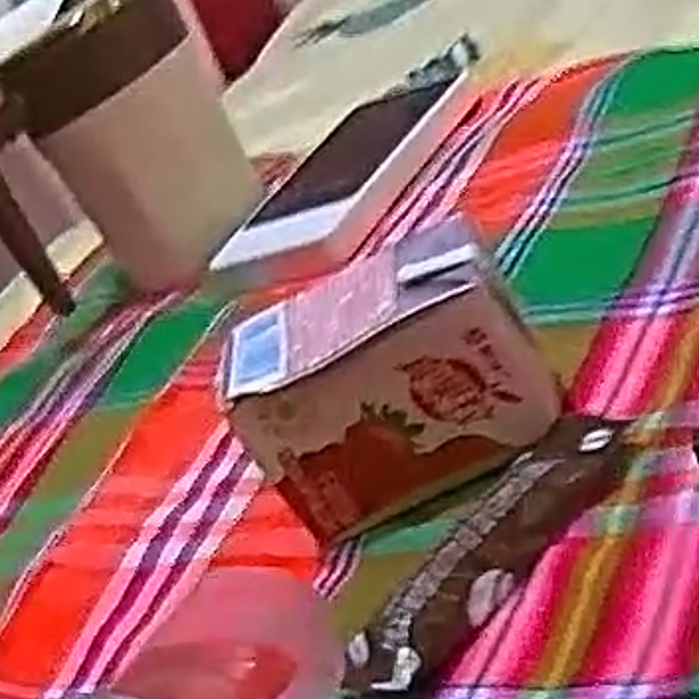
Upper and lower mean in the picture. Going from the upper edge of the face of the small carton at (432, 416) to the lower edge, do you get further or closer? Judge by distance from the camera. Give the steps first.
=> Normal (right, down, forward): x=-0.04, y=0.53, z=-0.85
Result: further
